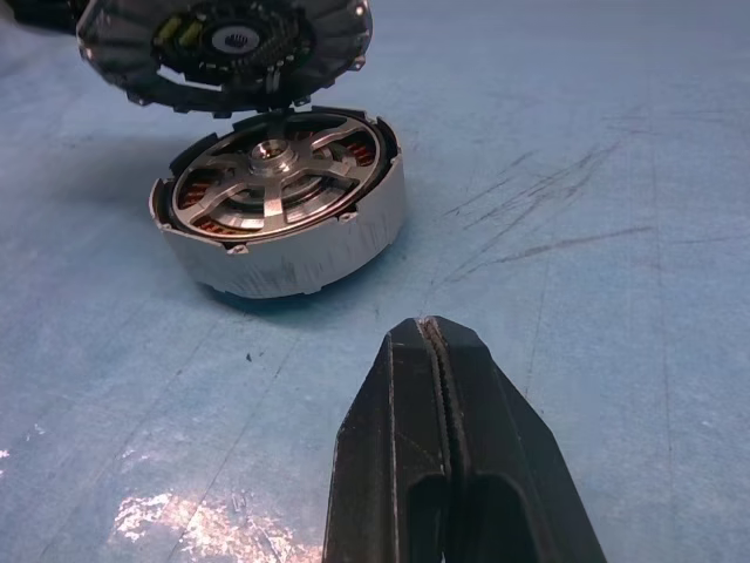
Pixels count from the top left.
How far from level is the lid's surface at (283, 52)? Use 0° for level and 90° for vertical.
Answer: 58°.
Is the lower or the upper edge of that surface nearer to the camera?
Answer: Upper.
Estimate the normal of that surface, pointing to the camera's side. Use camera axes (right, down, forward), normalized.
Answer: (0.03, 0.97, -0.22)
